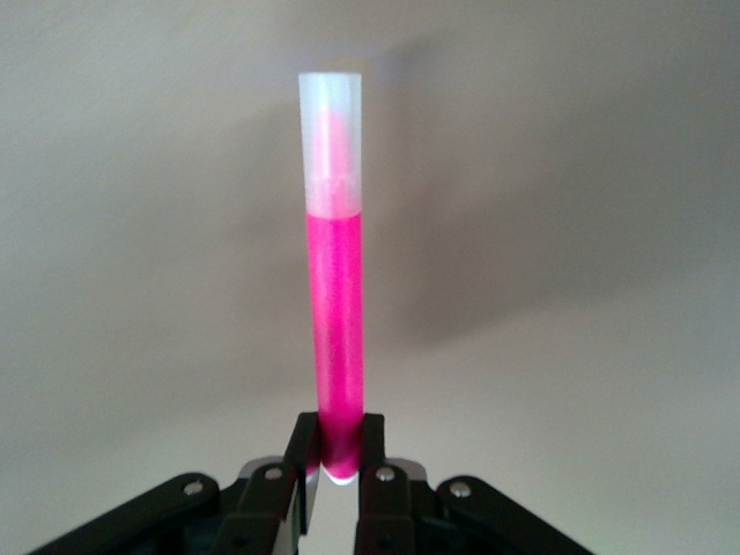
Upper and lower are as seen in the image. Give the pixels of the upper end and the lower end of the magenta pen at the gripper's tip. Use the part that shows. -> x=330, y=73 and x=341, y=483
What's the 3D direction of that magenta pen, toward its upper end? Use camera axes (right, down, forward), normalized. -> [0.00, -0.96, -0.29]
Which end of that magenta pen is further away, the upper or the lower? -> the lower end
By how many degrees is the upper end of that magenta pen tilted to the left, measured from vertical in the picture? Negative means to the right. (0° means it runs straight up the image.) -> 2
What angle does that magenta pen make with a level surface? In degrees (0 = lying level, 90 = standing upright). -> 15°
